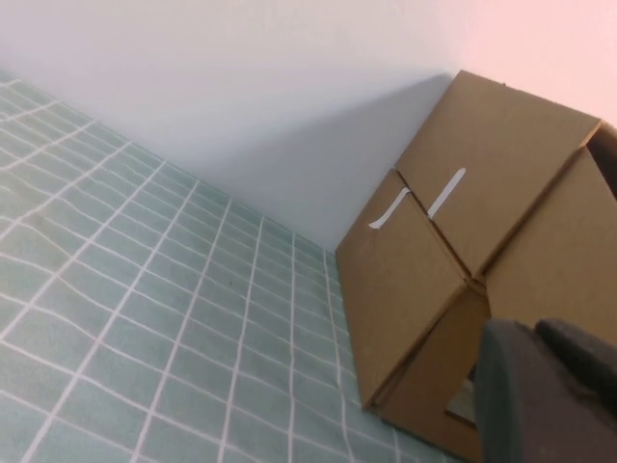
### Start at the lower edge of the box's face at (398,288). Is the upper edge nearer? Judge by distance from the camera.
Nope.

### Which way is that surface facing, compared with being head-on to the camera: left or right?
Left.

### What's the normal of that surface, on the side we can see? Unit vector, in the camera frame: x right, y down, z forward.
[-0.80, -0.55, -0.23]

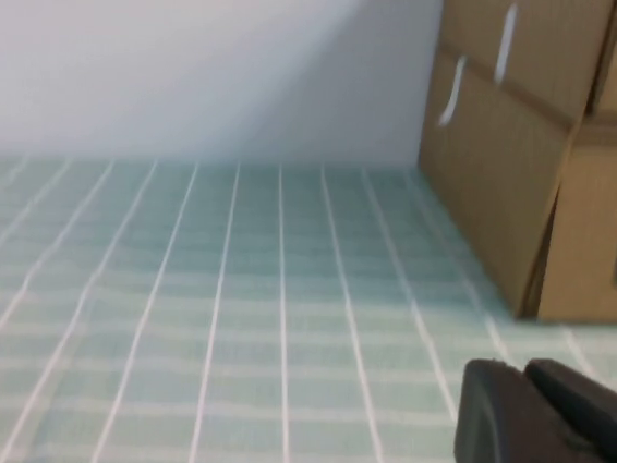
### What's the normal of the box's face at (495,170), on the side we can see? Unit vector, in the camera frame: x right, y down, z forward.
[-0.99, -0.11, -0.12]

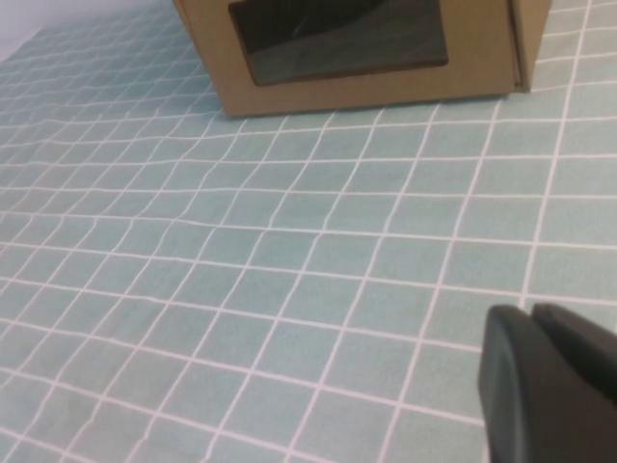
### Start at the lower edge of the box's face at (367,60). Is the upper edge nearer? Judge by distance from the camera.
Yep.

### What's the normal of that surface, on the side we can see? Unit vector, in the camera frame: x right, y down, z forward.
[-0.40, 0.68, -0.62]

